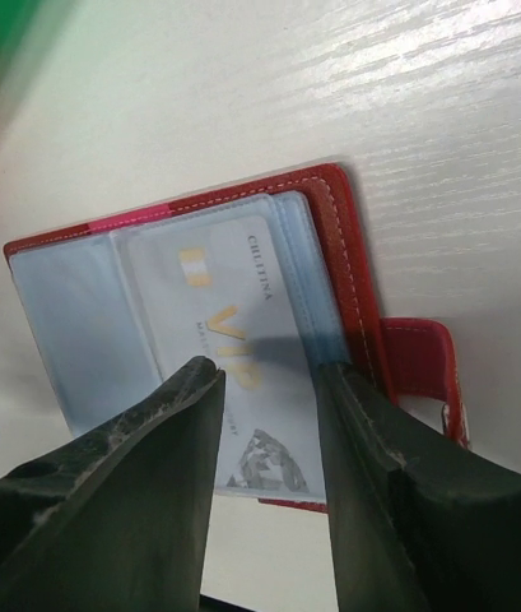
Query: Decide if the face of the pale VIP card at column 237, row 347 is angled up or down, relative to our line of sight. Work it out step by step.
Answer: Normal (right, down, forward): [-0.56, 0.32, -0.76]
Result: down
